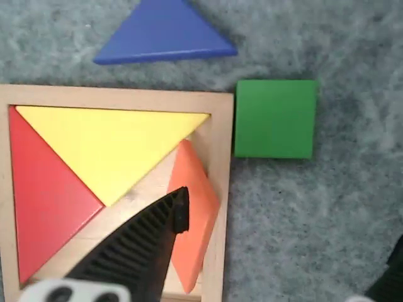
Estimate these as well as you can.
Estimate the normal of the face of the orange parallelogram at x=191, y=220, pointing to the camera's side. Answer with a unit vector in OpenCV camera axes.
(-0.66, 0.12, -0.74)
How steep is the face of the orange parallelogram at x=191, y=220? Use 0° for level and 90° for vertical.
34°
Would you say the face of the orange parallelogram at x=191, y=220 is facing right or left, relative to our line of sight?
Left
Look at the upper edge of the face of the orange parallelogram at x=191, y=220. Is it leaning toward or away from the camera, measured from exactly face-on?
Toward
